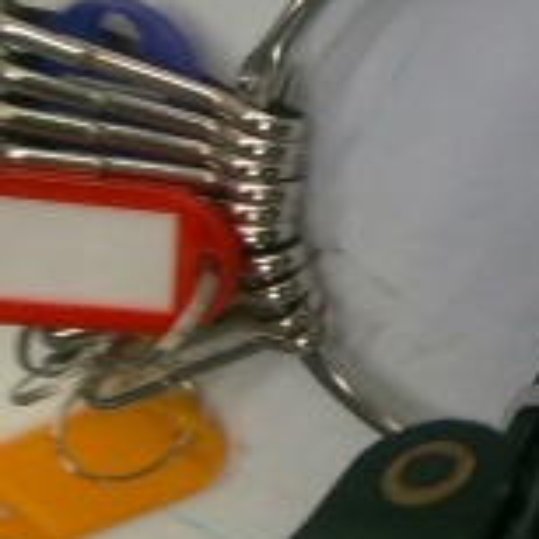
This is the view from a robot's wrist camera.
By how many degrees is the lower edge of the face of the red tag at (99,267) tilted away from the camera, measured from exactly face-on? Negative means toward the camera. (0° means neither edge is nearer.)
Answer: 20
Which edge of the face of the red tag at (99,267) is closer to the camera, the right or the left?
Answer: The right edge
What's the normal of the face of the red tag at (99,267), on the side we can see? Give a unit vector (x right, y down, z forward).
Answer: x=-0.37, y=0.30, z=-0.88
